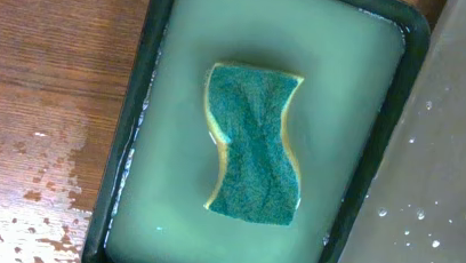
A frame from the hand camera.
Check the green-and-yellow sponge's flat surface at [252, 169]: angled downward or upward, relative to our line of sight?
downward
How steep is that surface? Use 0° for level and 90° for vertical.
1°
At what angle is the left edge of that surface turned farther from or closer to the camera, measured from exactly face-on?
farther from the camera by 1°
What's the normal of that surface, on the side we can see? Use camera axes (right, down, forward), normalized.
(-0.08, 0.09, -0.99)
